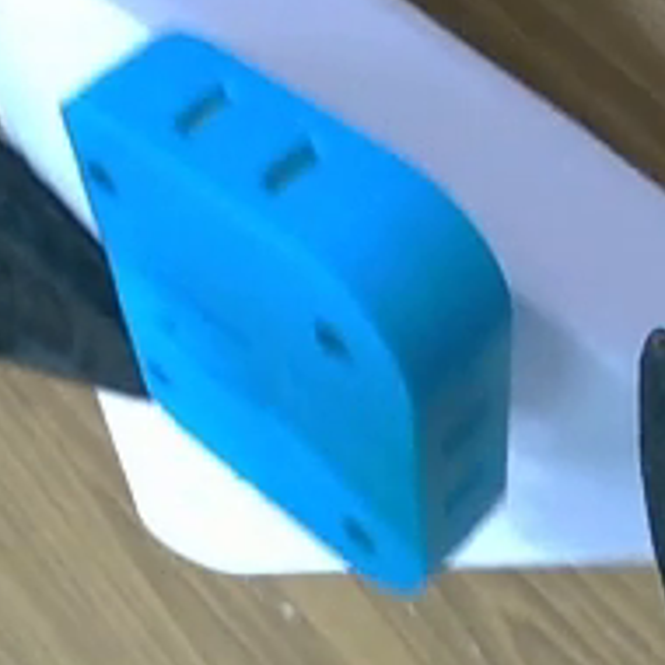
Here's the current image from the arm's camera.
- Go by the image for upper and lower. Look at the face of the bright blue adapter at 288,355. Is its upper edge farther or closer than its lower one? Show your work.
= Normal (right, down, forward): [-0.65, 0.62, -0.44]
Result: closer
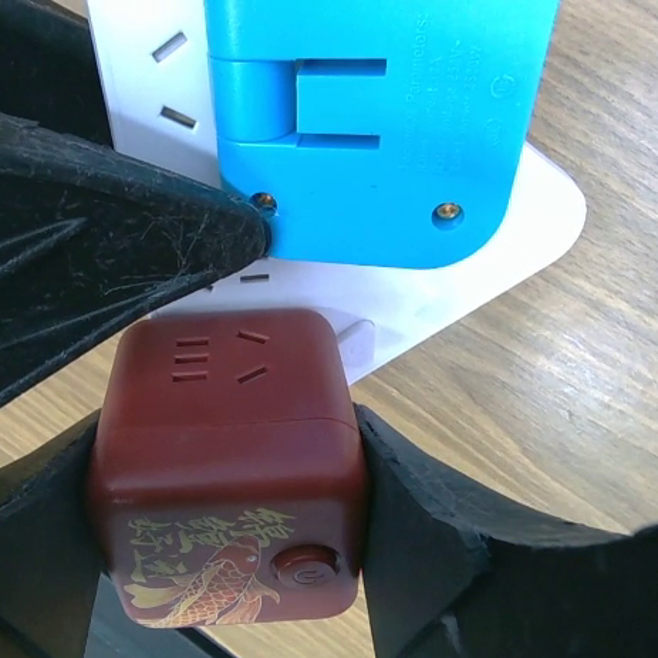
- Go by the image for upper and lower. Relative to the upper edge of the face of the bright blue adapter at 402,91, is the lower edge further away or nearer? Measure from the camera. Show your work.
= Normal (right, down, forward): [-0.17, 0.58, -0.80]
Result: further away
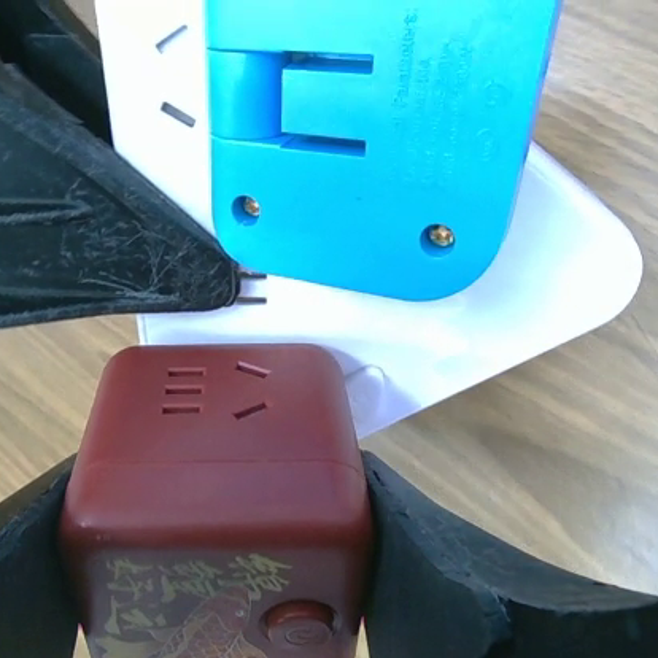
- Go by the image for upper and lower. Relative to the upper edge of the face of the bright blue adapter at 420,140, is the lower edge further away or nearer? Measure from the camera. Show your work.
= Normal (right, down, forward): [-0.31, 0.43, -0.85]
Result: further away
